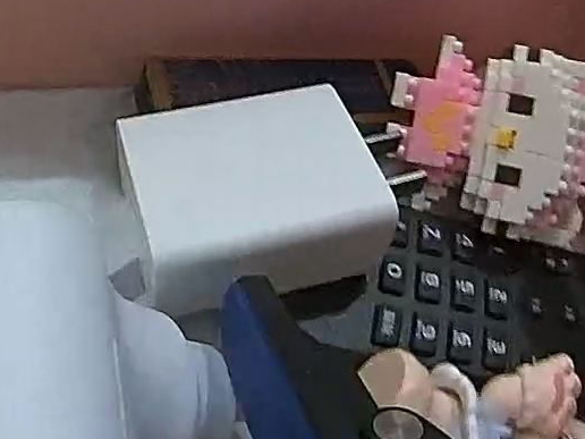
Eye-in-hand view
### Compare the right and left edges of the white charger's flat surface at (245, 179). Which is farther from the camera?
the right edge

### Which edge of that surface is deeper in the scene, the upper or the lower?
the upper edge

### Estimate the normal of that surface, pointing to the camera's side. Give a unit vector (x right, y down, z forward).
[0.17, -0.55, -0.82]

